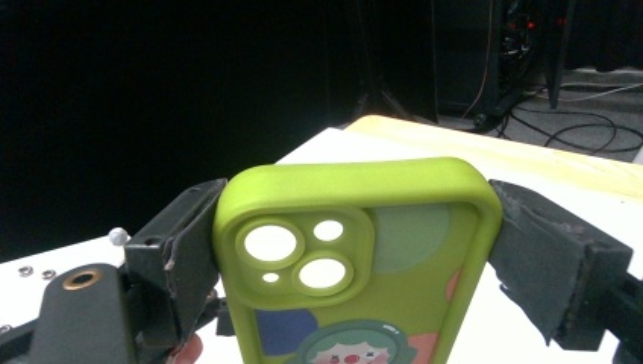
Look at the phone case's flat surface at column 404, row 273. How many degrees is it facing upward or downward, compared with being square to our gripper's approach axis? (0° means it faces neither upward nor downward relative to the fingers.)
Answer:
downward by 11°
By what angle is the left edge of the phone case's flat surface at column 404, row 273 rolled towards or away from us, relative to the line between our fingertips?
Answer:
towards us by 5°
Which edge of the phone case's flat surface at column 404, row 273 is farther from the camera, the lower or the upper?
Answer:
the lower edge
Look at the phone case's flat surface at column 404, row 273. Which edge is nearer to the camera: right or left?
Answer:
the left edge
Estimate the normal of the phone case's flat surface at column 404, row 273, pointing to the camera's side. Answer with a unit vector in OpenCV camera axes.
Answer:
(0.09, 0.48, -0.87)
